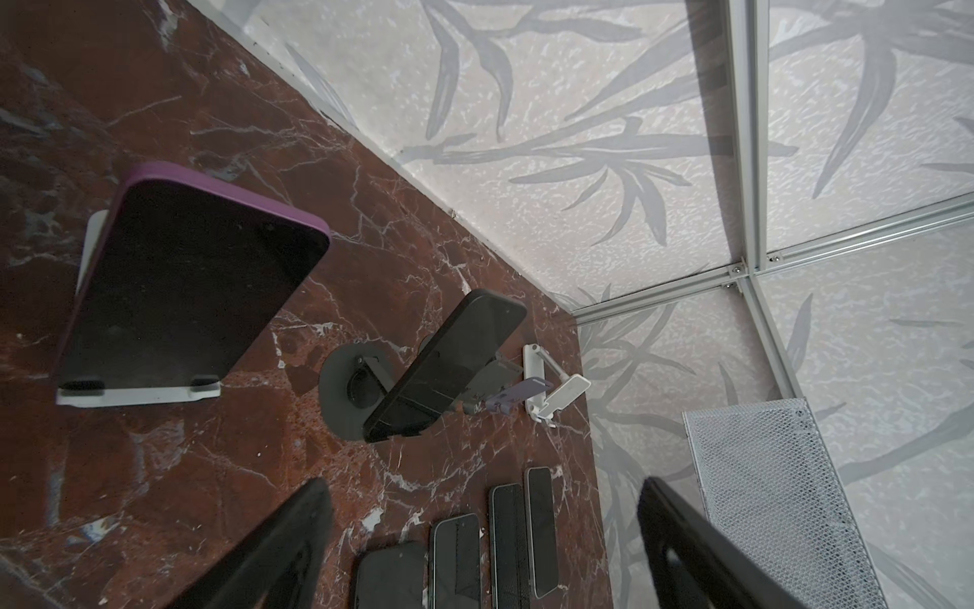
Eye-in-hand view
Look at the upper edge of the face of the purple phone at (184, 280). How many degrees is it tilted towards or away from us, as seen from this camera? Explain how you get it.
Normal (right, down, forward): (0.38, 0.83, -0.42)
Result: Towards us by 53°.
